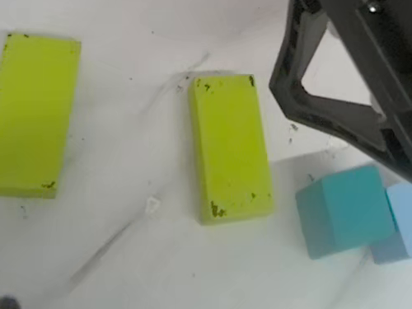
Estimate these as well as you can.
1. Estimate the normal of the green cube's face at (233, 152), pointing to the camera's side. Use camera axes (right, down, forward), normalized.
[0.23, -0.26, -0.94]
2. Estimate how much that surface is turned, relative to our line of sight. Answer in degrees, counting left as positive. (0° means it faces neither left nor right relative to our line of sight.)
-17
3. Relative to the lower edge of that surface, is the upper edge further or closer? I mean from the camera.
Further
